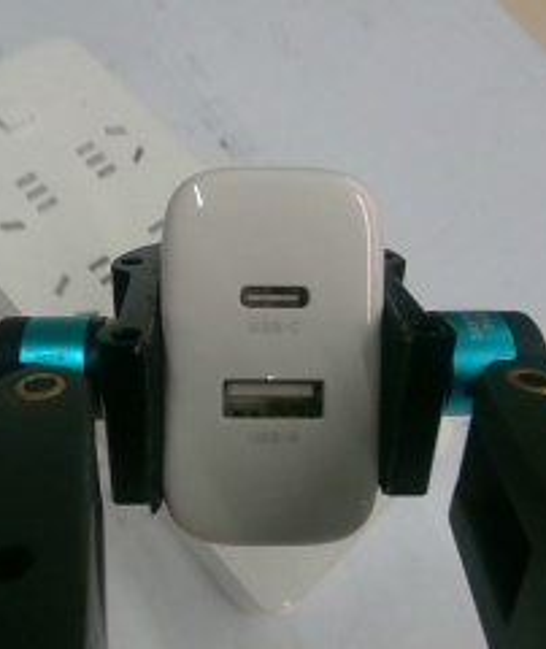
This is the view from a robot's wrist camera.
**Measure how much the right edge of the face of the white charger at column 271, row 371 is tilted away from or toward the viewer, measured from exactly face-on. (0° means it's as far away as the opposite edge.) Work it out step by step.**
Normal (right, down, forward): [0.08, 0.04, -1.00]
Result: 5 deg away from the viewer

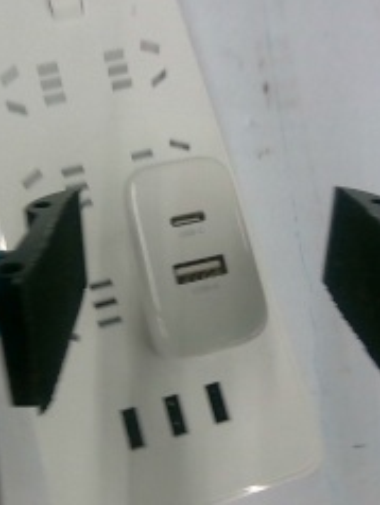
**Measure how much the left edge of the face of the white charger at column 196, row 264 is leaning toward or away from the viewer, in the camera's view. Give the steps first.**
Normal (right, down, forward): [0.11, -0.23, -0.97]
Result: 7 deg toward the viewer

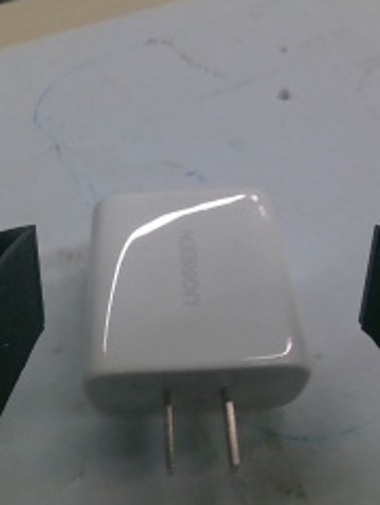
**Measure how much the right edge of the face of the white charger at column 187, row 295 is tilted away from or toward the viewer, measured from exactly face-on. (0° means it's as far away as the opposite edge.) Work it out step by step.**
Normal (right, down, forward): [0.02, -0.58, -0.82]
Result: 1 deg away from the viewer

